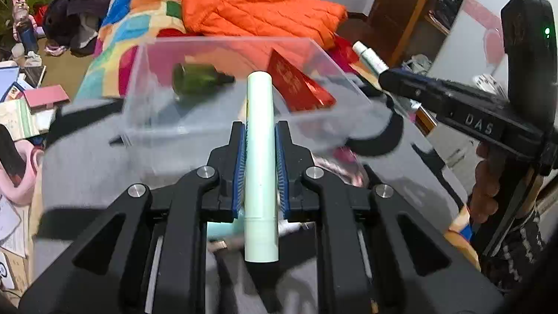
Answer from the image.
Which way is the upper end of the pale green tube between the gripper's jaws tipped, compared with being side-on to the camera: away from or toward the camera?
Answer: Away from the camera.
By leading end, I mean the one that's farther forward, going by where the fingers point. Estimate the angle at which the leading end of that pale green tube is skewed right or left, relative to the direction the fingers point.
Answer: 1° left.
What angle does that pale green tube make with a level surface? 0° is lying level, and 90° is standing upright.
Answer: 15°.
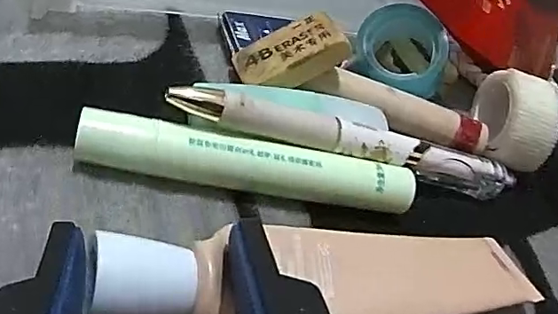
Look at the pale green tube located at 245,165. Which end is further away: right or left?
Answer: The right end.
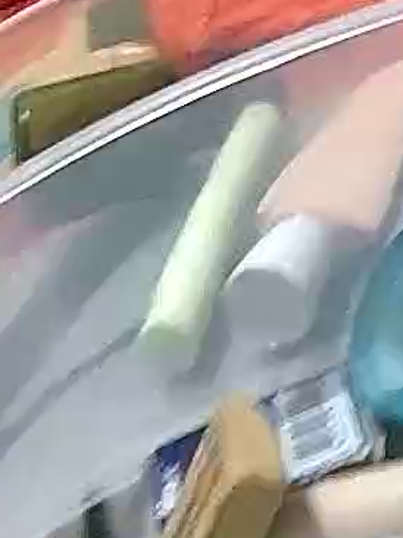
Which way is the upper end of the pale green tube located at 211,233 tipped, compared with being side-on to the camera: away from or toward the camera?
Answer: Toward the camera.
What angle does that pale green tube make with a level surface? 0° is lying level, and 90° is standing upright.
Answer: 45°.
